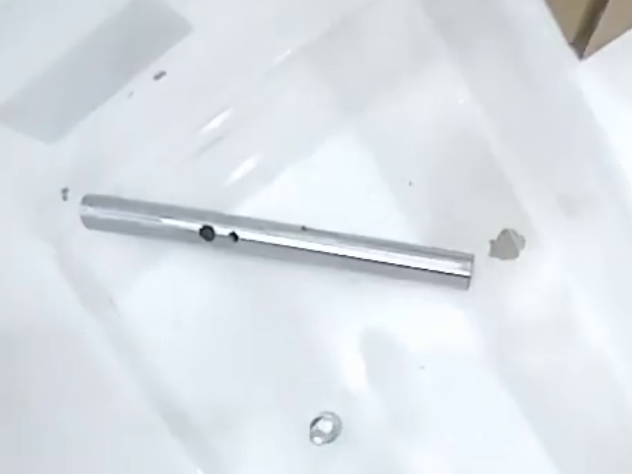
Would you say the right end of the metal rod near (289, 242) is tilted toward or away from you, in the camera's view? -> Toward me
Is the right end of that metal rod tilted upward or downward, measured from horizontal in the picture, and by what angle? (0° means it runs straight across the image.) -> Downward by 9 deg
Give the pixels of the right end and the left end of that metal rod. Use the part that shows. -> (472, 272) and (80, 209)
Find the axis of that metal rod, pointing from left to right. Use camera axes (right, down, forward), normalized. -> [0.96, 0.14, -0.24]
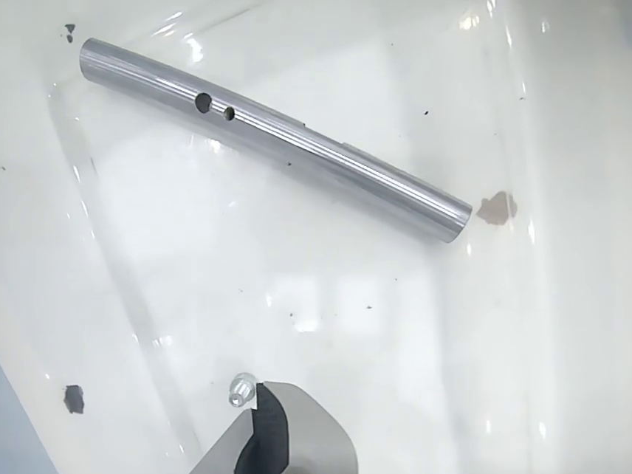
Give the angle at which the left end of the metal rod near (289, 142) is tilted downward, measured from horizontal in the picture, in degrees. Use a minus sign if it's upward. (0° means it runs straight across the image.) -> -25
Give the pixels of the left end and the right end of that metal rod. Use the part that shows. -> (79, 53) and (464, 228)
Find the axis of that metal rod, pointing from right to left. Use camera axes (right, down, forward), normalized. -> [-0.90, -0.43, 0.05]
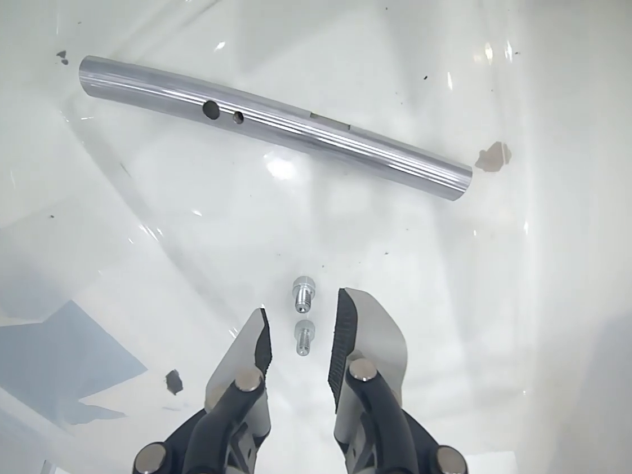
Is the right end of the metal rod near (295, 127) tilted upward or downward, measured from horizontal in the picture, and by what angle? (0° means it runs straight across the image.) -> Downward by 16 deg
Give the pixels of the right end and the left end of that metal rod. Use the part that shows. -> (468, 184) and (79, 71)
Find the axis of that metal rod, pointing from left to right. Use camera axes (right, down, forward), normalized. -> [0.96, 0.26, 0.07]
